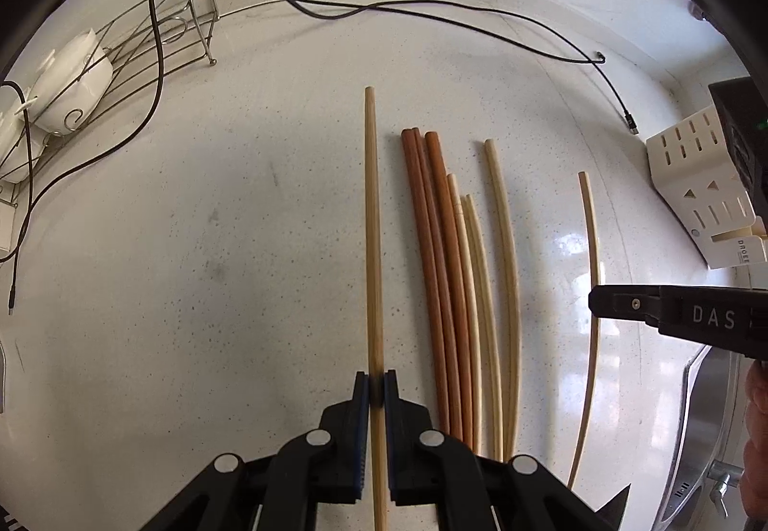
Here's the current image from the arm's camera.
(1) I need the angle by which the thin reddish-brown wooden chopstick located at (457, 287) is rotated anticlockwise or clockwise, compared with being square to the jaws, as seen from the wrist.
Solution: 7° anticlockwise.
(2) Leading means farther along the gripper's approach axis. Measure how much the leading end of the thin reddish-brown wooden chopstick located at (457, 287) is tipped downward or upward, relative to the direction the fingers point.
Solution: 75° up.
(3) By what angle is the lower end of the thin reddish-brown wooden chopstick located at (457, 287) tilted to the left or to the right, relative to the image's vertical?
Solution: 7° right.
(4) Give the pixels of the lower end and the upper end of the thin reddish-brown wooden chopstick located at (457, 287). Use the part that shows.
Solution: (467, 445) and (430, 131)
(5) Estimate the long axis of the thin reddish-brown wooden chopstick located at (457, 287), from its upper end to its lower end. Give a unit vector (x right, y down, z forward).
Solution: [0.11, 0.98, -0.15]
